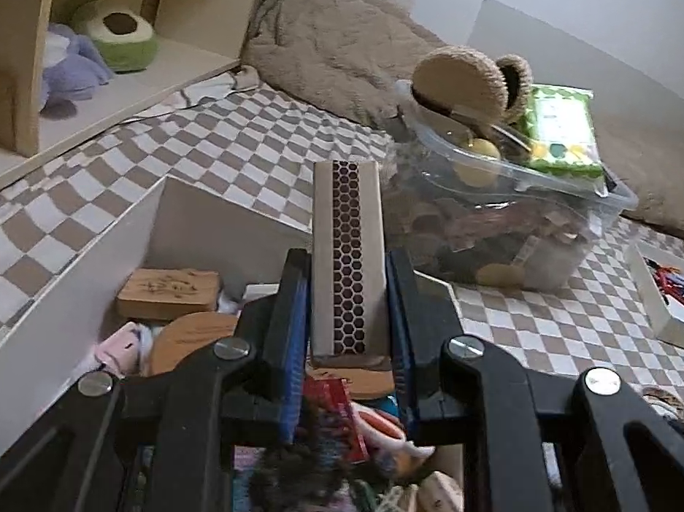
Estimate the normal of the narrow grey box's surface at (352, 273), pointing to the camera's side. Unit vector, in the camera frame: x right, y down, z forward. (-0.11, -0.43, -0.89)
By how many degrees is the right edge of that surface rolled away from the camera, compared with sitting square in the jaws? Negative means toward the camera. -7
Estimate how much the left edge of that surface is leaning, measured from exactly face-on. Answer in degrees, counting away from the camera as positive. 5
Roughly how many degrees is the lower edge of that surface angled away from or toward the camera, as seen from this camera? 24 degrees toward the camera
